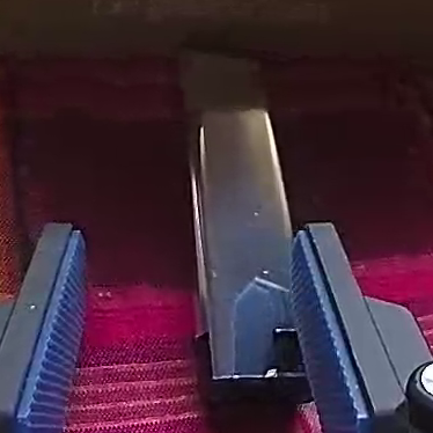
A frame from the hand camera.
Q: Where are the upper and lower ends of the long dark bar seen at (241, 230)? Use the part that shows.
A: (224, 53) and (256, 406)
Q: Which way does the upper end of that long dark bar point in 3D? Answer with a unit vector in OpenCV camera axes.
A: x=-0.07, y=-0.88, z=0.47
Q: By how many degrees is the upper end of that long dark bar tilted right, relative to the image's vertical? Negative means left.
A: -5
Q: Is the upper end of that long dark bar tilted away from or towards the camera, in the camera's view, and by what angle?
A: 29° away from the camera.
